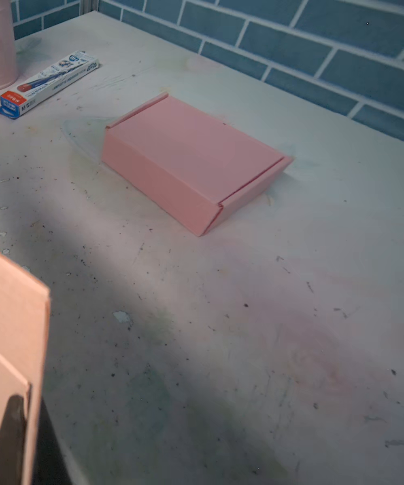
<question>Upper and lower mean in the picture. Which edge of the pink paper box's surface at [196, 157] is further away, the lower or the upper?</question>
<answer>upper</answer>
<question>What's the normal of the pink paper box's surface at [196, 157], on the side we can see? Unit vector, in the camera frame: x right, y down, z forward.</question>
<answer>[0.36, -0.58, -0.73]</answer>
